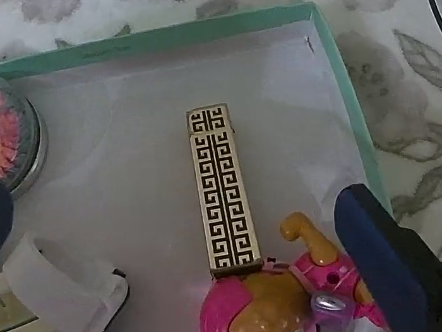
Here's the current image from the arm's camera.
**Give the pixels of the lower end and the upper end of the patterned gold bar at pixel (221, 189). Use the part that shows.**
(236, 272) and (204, 106)

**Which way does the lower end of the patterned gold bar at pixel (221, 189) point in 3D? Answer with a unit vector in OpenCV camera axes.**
x=0.18, y=0.86, z=-0.48

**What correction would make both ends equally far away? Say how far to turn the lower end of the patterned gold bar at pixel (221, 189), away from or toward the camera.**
turn it 26 degrees away from the camera

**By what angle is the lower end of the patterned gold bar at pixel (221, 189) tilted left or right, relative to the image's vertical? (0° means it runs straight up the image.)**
11 degrees right

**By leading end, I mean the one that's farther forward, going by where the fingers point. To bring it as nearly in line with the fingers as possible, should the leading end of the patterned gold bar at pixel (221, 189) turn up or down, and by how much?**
turn it 31 degrees down

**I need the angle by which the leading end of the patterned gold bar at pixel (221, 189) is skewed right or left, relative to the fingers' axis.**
7 degrees left

